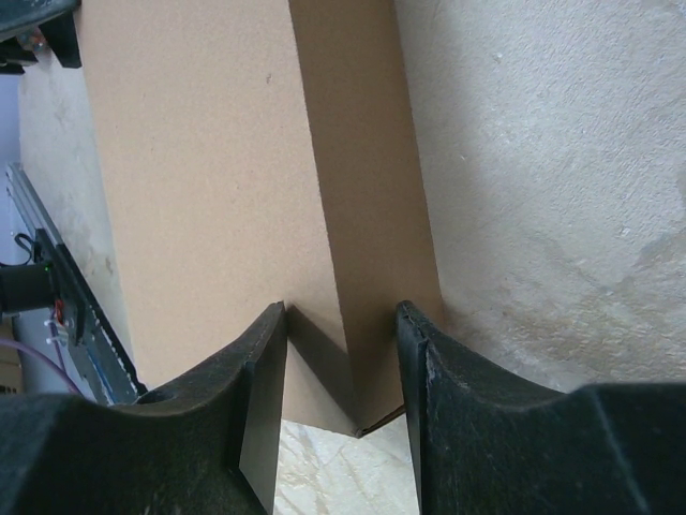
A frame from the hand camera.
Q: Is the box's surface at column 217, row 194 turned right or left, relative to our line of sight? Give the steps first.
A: Normal (right, down, forward): (-0.68, 0.13, -0.72)
Result: Left
